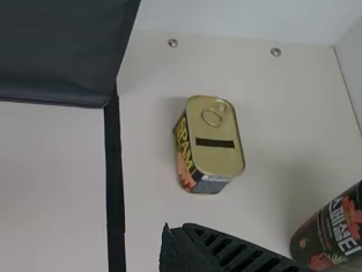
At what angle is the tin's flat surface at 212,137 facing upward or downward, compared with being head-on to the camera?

38 degrees up

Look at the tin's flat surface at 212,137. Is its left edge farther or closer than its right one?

Closer

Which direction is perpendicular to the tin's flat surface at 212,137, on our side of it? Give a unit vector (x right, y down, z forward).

[0.31, -0.58, -0.76]

